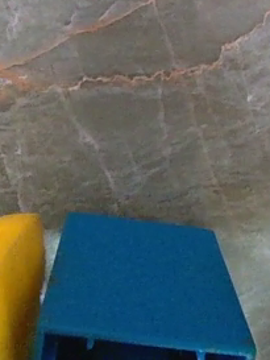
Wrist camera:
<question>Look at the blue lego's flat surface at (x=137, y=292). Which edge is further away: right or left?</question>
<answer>right</answer>
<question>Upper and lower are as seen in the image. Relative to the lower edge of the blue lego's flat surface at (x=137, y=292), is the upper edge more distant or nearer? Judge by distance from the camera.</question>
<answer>more distant</answer>
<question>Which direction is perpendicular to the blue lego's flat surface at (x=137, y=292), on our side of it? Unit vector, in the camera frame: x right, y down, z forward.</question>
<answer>x=0.13, y=-0.93, z=-0.34</answer>
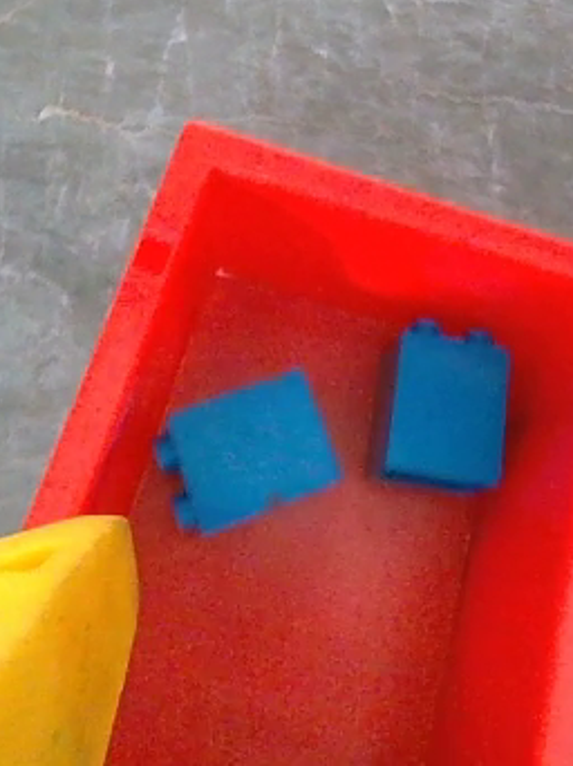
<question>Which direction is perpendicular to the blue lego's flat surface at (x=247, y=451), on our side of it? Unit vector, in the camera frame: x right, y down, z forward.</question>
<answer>x=0.08, y=-0.14, z=-0.99</answer>
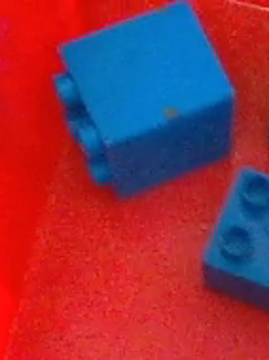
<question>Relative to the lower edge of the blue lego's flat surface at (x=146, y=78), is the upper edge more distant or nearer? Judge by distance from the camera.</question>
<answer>more distant</answer>
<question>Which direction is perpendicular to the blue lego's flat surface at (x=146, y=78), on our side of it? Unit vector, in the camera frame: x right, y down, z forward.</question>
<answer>x=-0.10, y=-0.45, z=-0.89</answer>
